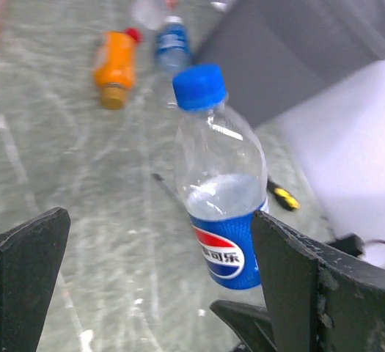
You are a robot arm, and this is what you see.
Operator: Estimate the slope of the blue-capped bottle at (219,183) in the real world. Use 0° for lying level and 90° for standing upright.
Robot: 31°
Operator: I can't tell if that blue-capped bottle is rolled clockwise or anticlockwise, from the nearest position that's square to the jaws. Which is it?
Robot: anticlockwise
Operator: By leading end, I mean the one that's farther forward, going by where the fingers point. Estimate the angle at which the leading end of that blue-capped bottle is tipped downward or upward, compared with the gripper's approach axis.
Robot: upward by 64°
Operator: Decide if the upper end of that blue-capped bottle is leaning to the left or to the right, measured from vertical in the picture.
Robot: to the left
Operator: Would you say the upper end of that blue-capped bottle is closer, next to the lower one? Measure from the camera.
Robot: yes
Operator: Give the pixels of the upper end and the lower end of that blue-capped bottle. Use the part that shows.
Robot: (199,64) and (238,305)
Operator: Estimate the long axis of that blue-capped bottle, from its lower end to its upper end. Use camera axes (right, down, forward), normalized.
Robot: (-0.18, -0.89, -0.42)
